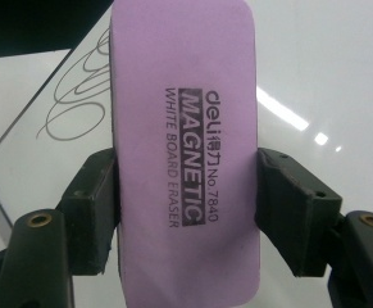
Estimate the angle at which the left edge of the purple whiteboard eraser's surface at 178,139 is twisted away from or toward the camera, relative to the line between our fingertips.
7 degrees toward the camera.
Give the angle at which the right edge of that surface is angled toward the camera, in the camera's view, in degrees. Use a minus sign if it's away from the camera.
-11
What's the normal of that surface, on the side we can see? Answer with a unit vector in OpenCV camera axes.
(0.21, 0.08, -0.97)
